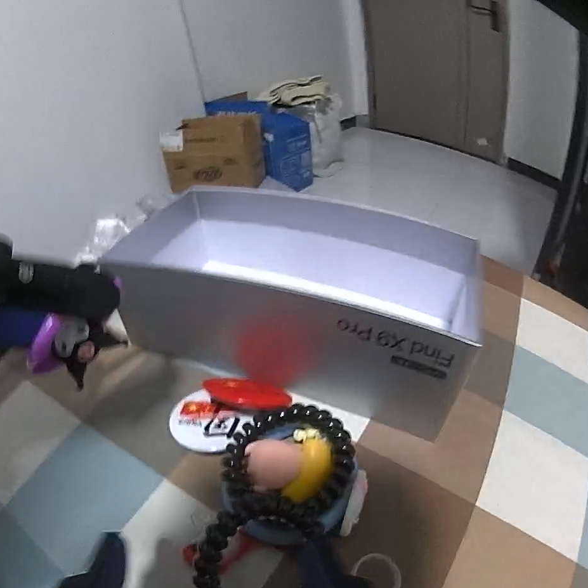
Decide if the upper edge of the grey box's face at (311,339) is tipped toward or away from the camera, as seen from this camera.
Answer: Toward the camera
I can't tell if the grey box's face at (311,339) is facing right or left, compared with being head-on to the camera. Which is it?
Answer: Left
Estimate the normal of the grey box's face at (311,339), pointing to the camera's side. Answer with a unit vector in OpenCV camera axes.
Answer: (-0.36, 0.55, -0.76)
